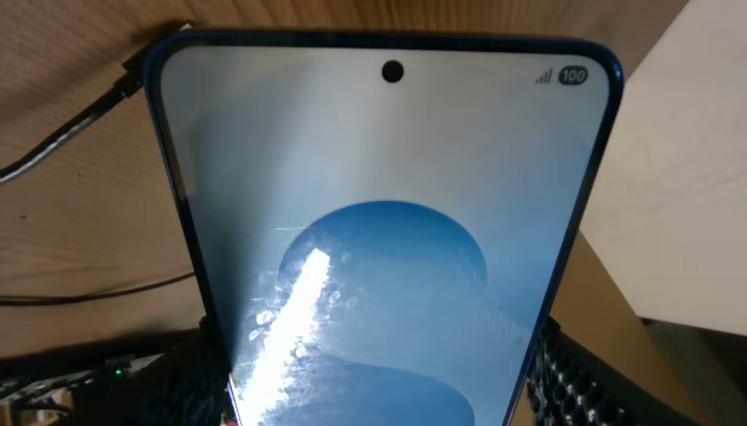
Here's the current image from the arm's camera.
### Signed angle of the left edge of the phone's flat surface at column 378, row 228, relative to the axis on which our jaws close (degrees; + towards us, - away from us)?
1

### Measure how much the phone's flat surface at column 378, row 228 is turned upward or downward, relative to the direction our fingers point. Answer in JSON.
{"direction": "down", "degrees": 1}

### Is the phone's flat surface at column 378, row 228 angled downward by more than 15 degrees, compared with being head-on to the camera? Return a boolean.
true

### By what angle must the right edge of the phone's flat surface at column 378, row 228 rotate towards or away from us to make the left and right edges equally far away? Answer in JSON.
{"turn": "none", "degrees": 0}

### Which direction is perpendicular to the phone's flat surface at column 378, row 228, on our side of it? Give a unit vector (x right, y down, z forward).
x=0.00, y=0.45, z=-0.89

